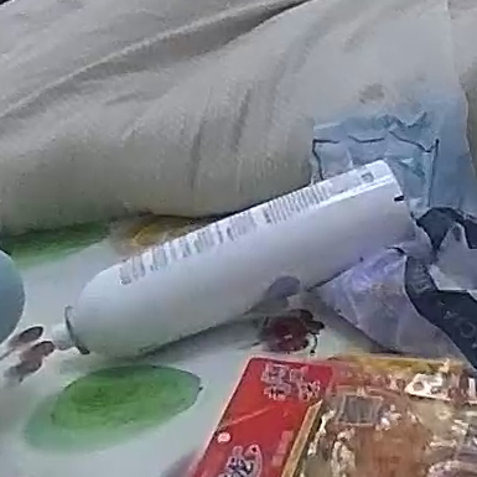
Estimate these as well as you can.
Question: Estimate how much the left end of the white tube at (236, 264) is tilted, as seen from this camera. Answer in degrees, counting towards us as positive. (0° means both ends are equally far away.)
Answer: -4

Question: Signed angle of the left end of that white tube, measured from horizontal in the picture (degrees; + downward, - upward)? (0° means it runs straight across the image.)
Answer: 23

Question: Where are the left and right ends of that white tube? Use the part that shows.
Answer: (70, 338) and (403, 194)

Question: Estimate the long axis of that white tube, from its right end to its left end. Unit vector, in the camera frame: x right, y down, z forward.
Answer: x=-0.92, y=0.40, z=0.05

